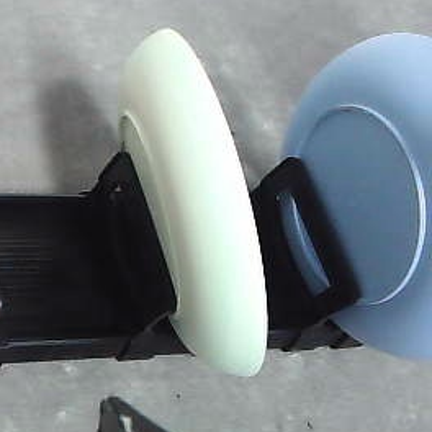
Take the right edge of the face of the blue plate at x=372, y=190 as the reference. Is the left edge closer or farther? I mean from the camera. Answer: farther
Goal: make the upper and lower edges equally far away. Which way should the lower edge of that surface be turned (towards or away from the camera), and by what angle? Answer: turn it 7° towards the camera
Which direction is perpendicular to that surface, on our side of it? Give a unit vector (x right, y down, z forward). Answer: x=-0.87, y=0.08, z=-0.48
